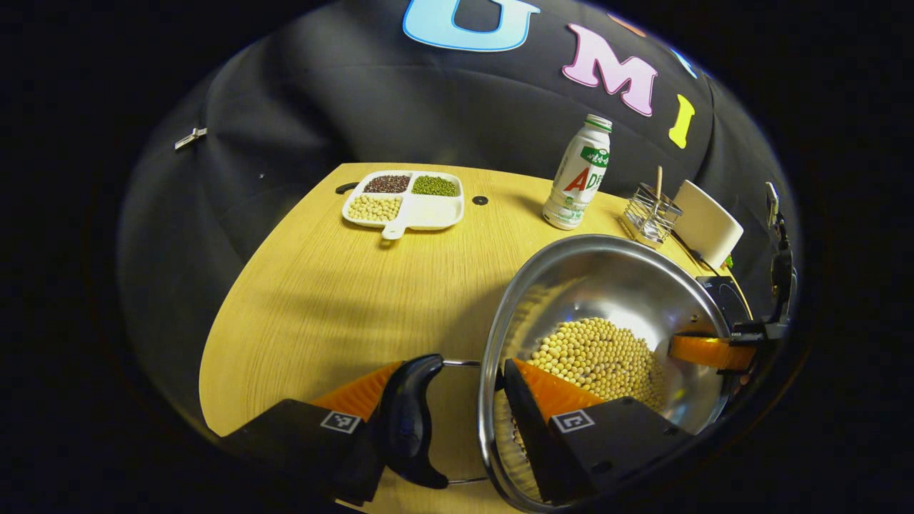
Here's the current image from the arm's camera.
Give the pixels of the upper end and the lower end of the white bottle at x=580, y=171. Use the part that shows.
x=600, y=117 and x=554, y=226
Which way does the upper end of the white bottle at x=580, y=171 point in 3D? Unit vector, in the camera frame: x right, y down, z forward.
x=0.17, y=-0.75, z=-0.64
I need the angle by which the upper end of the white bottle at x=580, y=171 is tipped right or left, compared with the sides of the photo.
23 degrees right
